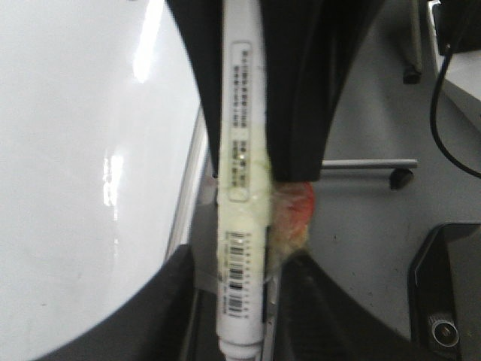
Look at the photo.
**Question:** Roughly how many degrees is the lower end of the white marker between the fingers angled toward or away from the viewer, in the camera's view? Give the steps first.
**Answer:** Ends: lower (242, 360); upper (244, 0)
Axis, upper to lower (right, down, forward): [-0.01, 1.00, 0.09]
Result: 6 degrees away

